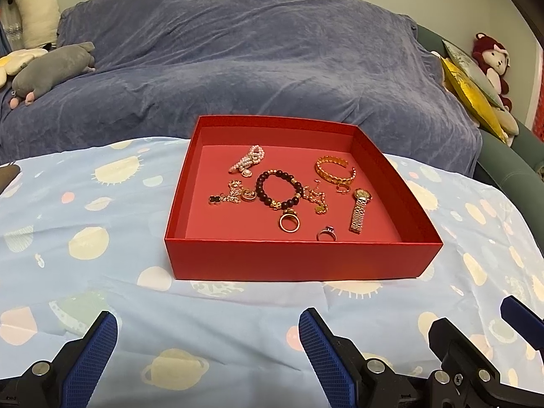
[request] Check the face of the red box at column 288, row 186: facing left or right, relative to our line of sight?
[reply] Right.
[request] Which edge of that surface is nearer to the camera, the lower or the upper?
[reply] The lower edge.
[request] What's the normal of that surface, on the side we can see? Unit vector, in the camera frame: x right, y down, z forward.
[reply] [0.11, -0.75, -0.65]
